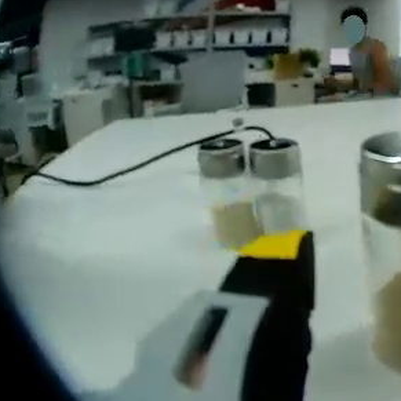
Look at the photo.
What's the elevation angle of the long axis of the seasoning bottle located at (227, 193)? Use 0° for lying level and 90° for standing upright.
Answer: 88 deg.
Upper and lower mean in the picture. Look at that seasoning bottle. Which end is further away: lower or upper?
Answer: Lower.
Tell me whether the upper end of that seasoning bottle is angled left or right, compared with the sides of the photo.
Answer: Left.
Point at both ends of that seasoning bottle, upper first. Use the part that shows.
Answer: (217, 138) and (242, 247)
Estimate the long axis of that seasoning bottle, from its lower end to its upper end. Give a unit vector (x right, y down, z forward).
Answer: x=-0.21, y=-0.90, z=-0.38
